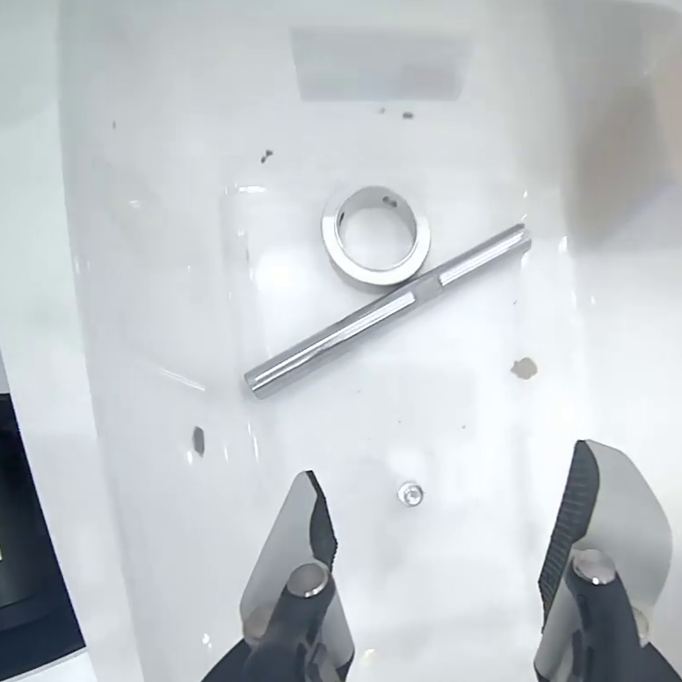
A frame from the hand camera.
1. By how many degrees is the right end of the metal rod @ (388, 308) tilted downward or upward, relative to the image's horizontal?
upward by 30°
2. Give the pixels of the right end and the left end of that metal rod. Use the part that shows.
(527, 230) and (249, 388)
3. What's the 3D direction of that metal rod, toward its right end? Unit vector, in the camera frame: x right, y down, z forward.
x=0.86, y=-0.52, z=0.02
